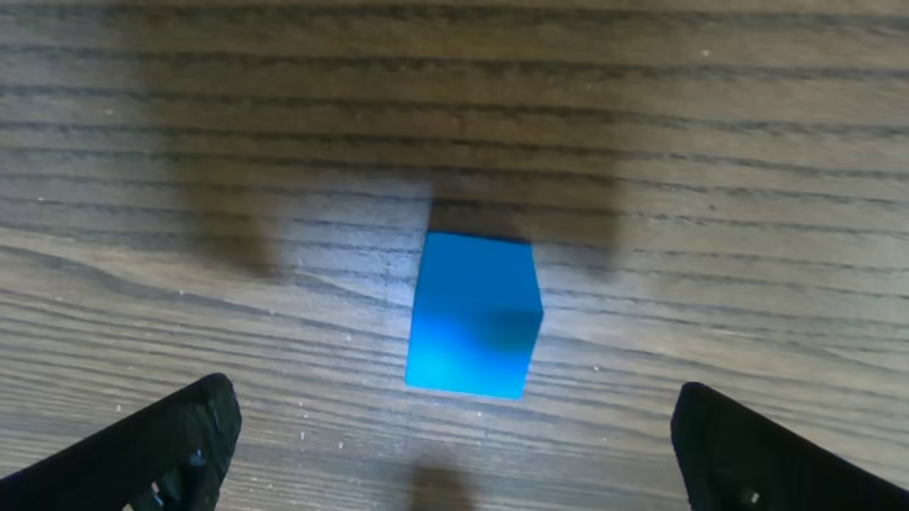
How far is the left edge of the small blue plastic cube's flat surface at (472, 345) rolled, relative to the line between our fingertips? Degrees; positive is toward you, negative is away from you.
-1
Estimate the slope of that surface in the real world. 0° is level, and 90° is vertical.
3 deg
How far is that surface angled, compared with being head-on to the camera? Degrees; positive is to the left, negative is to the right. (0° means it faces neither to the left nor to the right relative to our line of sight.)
0
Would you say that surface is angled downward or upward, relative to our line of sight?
downward
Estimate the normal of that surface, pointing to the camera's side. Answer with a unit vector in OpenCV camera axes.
(-0.02, 0.45, -0.89)
